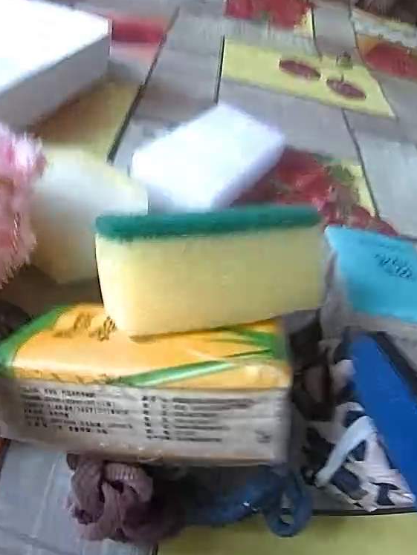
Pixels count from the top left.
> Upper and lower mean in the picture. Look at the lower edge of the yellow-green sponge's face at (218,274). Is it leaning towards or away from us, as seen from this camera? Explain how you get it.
Normal (right, down, forward): [0.21, 0.15, -0.97]
Result: away
